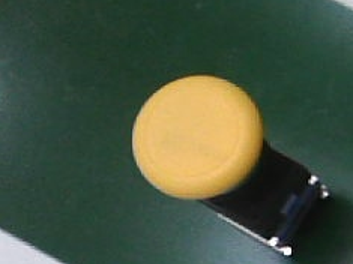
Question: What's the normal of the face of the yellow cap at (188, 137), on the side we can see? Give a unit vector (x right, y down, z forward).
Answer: [-0.39, -0.33, -0.86]

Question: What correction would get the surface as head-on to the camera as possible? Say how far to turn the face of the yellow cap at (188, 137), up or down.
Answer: turn it down by 21 degrees

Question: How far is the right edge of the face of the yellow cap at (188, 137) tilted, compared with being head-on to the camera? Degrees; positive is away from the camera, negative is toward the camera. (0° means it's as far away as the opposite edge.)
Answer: -23

